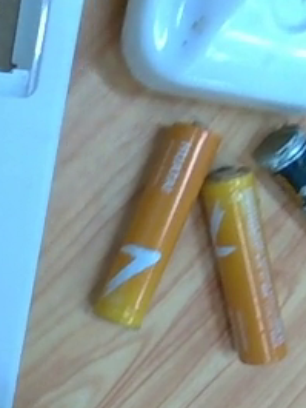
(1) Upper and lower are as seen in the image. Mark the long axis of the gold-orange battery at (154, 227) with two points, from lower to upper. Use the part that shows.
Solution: (115, 323) and (195, 123)
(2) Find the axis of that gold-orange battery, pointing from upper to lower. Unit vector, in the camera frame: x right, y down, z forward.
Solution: (-0.34, 0.93, -0.14)
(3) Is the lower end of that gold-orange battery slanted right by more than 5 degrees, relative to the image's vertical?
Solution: no
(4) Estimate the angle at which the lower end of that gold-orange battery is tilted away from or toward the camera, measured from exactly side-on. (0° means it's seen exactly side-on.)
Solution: toward by 6 degrees
